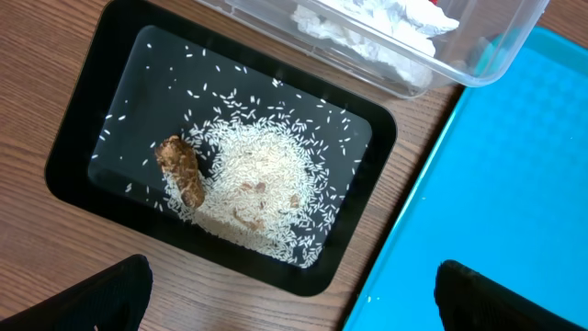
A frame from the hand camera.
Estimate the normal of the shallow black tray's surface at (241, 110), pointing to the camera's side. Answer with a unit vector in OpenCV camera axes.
(0.03, 0.09, -1.00)
